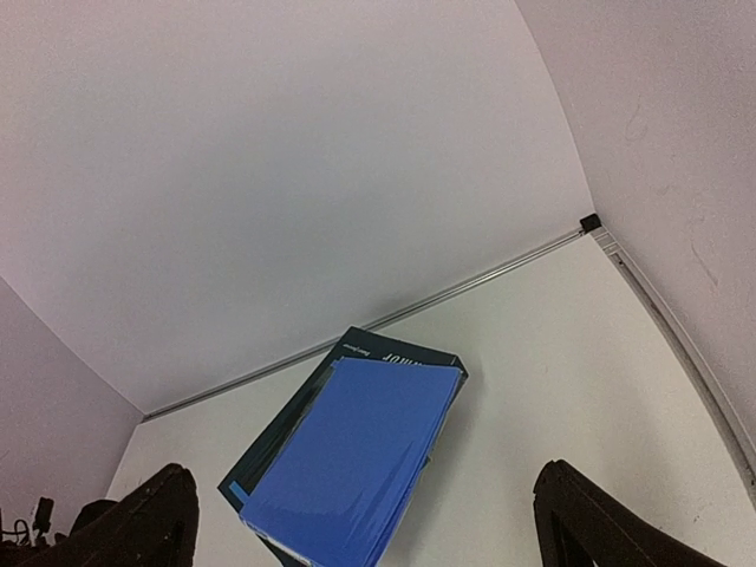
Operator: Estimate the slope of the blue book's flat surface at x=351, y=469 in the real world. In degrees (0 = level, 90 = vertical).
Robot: 6 degrees
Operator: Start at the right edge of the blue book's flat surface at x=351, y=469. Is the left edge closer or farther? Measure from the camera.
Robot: farther
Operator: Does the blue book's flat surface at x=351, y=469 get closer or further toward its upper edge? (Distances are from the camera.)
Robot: further
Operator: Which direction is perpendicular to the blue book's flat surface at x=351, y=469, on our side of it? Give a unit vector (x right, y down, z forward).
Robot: (-0.43, -0.75, -0.51)
